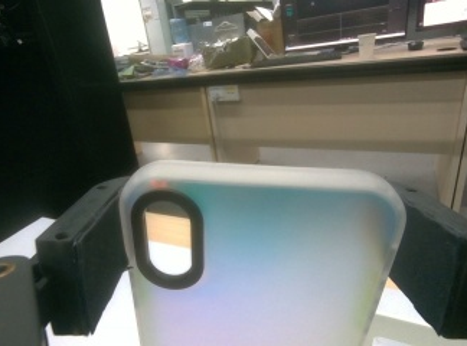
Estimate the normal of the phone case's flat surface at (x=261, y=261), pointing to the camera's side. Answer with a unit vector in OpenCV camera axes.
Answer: x=-0.04, y=0.36, z=-0.93
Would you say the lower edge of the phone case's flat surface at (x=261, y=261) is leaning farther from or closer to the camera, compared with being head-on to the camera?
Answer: Farther.
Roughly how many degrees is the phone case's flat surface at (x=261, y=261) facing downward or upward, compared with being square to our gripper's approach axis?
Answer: Down by 3°.
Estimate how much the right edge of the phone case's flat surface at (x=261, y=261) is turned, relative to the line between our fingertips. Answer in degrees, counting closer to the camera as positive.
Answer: 4
